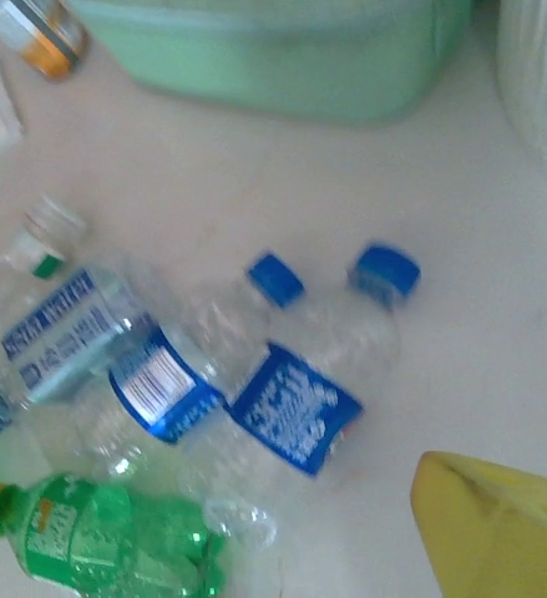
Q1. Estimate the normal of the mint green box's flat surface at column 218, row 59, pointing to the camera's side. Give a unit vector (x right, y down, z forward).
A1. x=-0.38, y=0.92, z=-0.09

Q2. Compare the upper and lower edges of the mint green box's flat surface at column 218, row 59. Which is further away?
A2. The lower edge

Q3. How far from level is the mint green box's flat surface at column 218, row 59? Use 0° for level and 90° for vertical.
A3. 90°

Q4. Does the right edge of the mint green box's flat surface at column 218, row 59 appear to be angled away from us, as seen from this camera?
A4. Nope

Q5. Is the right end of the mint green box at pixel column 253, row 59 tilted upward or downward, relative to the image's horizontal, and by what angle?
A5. 7° downward

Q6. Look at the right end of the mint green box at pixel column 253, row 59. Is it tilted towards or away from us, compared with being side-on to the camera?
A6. Towards us

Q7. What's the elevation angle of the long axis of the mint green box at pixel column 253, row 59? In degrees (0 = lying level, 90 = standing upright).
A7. 4°

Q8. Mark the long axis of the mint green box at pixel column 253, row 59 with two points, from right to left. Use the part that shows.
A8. column 450, row 83 and column 69, row 38

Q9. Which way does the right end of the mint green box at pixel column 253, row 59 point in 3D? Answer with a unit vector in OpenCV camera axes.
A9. x=0.92, y=0.32, z=-0.23

